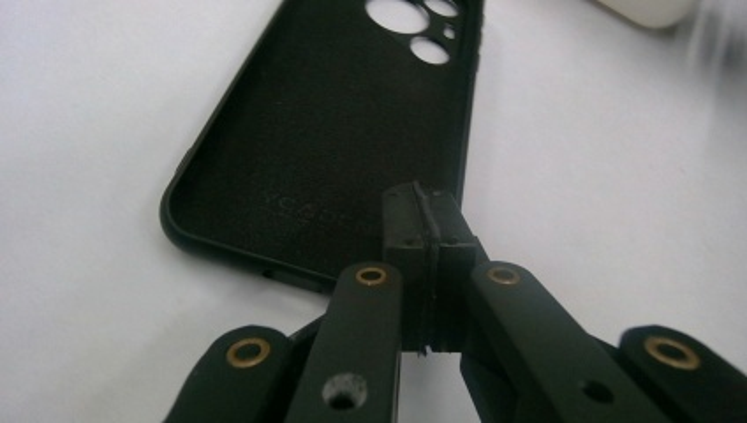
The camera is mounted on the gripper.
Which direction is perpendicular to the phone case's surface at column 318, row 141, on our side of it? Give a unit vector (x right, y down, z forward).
[0.23, -0.48, -0.84]
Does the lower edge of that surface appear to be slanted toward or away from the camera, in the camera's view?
toward
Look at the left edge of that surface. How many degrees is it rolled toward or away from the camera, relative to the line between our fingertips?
toward by 13°
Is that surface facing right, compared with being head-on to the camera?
yes
